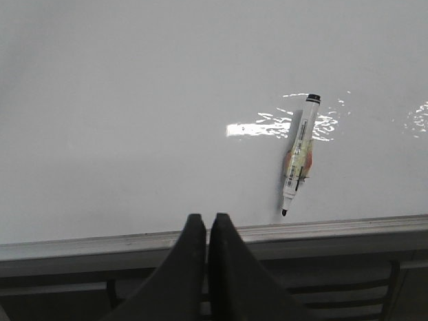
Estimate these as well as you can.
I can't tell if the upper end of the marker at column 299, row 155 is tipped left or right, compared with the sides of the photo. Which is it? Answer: Right.
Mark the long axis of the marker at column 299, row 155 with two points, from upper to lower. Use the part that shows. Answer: column 315, row 94 and column 283, row 215
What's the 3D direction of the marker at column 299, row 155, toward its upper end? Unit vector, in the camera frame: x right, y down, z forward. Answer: x=0.26, y=-0.96, z=-0.06
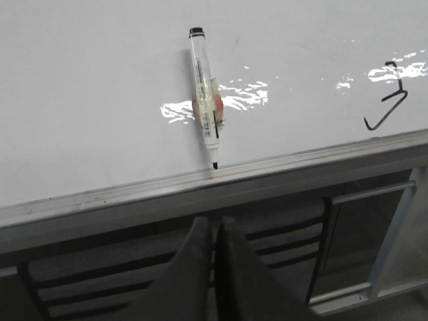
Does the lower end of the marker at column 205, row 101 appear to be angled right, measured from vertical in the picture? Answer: Yes.
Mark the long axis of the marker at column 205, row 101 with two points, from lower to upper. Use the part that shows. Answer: column 215, row 169 and column 194, row 27
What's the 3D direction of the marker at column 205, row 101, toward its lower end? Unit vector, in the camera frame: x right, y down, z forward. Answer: x=0.14, y=0.98, z=0.16
